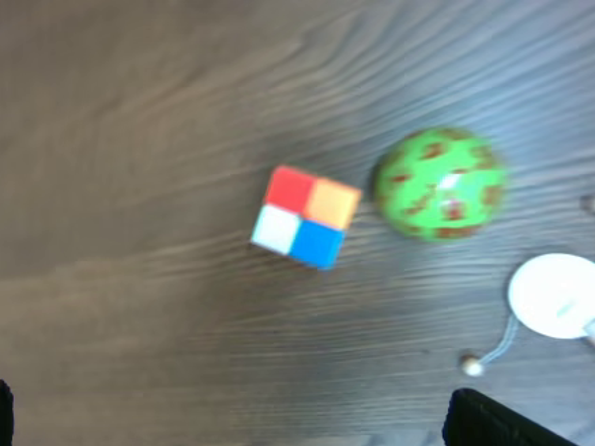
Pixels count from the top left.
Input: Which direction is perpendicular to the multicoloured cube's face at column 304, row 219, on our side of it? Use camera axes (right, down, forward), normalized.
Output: (-0.16, 0.04, -0.99)
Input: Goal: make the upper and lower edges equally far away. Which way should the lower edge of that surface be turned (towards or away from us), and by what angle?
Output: Turn it towards us by 2 deg.
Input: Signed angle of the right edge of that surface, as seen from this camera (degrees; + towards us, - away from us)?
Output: 8
